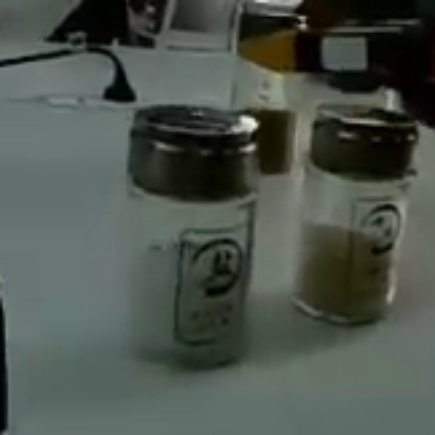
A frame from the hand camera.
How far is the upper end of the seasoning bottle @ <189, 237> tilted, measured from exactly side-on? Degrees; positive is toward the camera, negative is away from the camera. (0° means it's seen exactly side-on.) 22
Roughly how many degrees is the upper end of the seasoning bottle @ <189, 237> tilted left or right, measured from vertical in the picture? 1 deg right
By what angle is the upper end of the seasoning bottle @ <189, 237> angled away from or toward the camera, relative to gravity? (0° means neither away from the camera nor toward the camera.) 3 deg away
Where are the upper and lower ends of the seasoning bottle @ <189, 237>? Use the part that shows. <193, 106> and <188, 366>
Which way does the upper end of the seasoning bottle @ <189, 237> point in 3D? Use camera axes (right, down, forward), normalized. [0.05, -0.94, -0.33]
